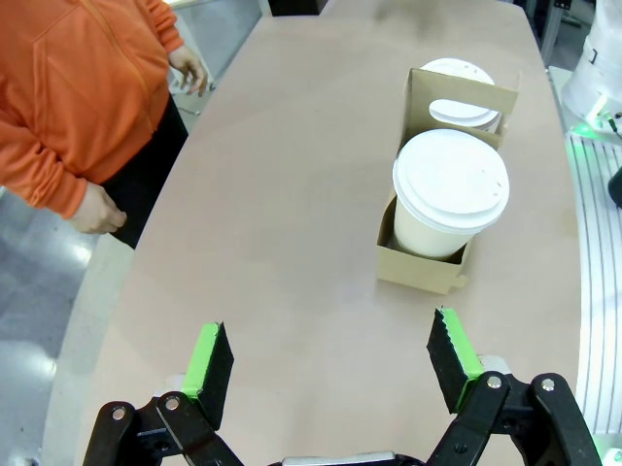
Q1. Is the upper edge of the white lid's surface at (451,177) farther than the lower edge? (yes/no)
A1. Yes

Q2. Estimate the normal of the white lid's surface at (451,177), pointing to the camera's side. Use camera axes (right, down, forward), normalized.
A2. (-0.16, -0.44, -0.89)

